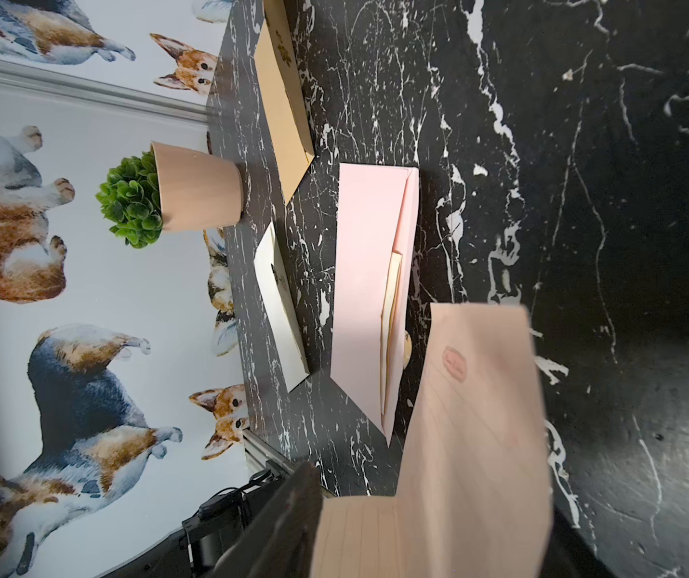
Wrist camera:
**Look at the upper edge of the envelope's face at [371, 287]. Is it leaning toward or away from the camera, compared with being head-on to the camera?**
toward

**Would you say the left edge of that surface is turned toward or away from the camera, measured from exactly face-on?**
away

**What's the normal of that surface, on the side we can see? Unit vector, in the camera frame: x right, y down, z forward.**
(-0.88, 0.11, -0.46)

